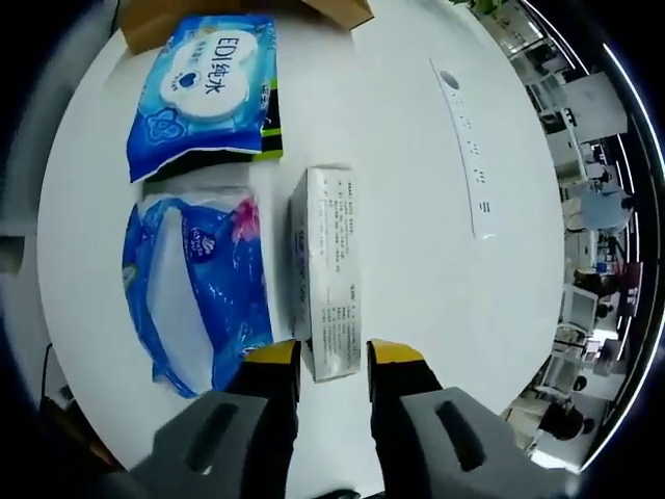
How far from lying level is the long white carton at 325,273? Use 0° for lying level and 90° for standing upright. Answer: 4°
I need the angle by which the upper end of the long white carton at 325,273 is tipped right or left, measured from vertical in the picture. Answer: Left by 5°
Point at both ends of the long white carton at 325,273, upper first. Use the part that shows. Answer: 316,165 and 336,380
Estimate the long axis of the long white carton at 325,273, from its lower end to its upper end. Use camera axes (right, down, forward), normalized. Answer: (-0.09, -0.99, 0.05)
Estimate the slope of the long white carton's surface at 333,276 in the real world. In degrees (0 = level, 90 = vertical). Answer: 1°
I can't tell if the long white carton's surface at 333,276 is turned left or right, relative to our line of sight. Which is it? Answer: Right
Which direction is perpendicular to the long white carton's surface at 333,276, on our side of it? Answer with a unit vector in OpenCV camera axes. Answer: (0.31, -0.01, -0.95)
